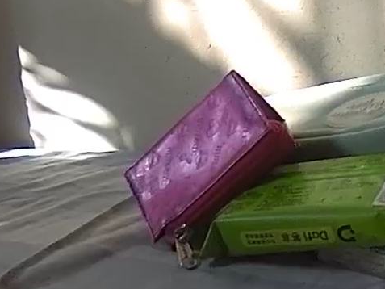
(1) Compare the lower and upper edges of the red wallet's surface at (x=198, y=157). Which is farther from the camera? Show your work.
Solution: Normal (right, down, forward): [-0.61, -0.40, -0.68]
Result: Upper.
